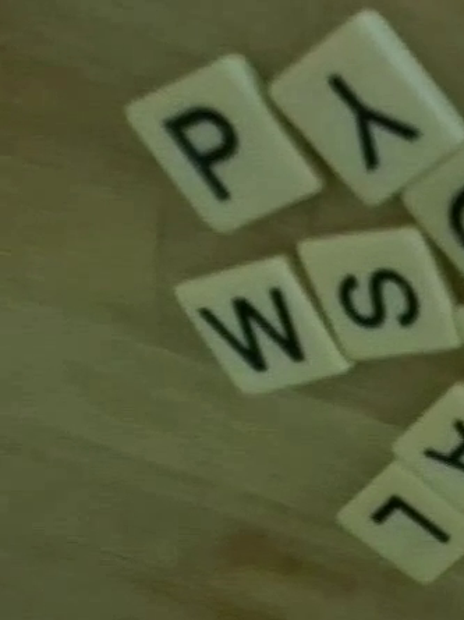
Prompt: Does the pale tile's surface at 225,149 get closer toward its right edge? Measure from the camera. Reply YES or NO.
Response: YES

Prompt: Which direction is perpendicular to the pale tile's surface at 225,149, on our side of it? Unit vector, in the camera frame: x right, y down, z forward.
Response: x=-0.49, y=0.39, z=-0.78

